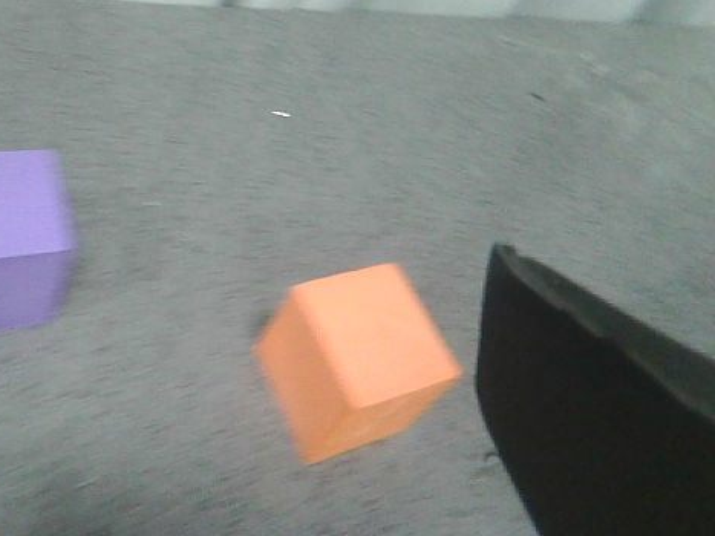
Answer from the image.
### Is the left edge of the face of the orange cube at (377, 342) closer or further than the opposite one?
closer

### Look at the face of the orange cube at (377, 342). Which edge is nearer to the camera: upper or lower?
lower

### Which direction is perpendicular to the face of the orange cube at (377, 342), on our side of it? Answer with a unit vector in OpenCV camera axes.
[0.40, -0.58, -0.71]

